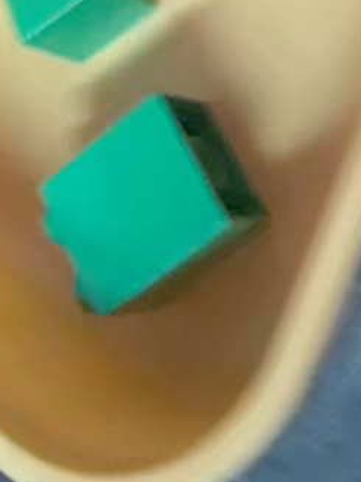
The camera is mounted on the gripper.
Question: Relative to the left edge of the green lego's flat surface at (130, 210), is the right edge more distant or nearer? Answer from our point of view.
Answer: nearer

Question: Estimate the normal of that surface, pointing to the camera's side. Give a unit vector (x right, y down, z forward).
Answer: x=-0.40, y=0.02, z=-0.91

